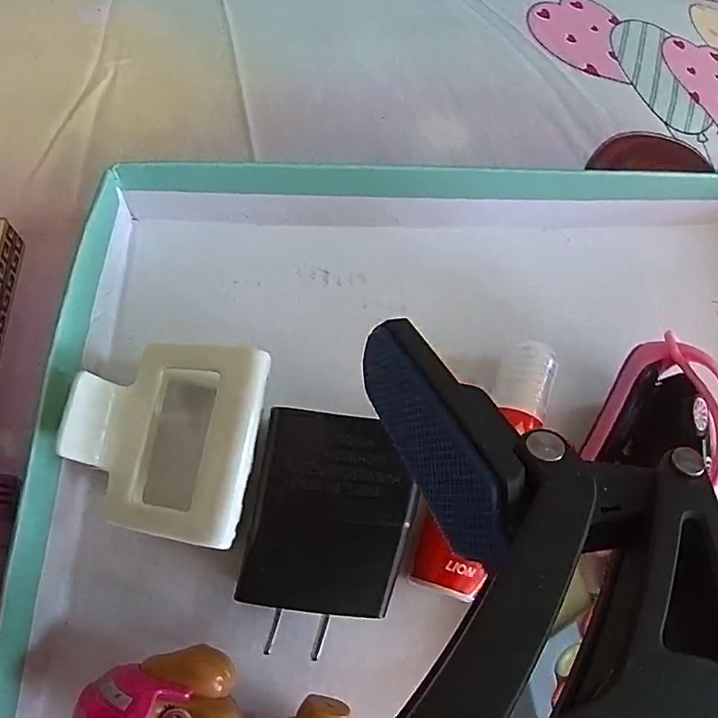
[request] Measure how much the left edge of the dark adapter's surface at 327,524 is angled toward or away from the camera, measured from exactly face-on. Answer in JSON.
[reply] {"direction": "toward", "degrees": 7}
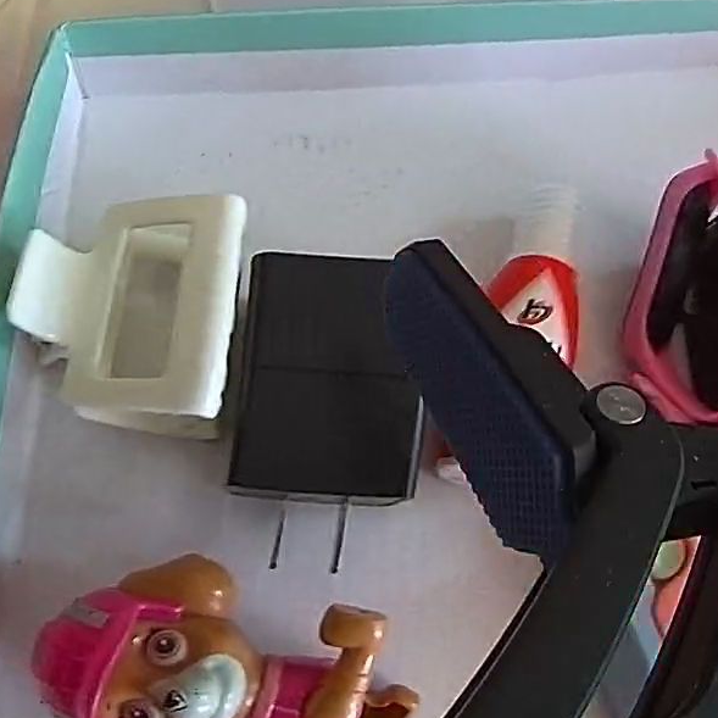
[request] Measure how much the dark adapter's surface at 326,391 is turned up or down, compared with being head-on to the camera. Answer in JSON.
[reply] {"direction": "up", "degrees": 8}
